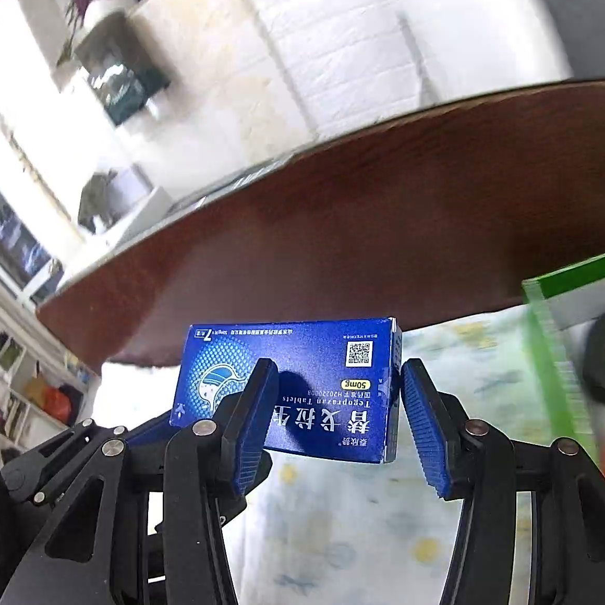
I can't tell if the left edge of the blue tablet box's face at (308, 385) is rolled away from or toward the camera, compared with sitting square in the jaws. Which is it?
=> Away from the camera.
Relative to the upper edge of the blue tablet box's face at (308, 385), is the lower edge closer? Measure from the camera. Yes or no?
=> Yes.
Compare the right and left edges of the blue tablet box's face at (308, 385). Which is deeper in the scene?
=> The left edge.
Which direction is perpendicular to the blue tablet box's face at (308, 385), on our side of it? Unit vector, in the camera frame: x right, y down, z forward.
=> (-0.40, -0.39, -0.83)
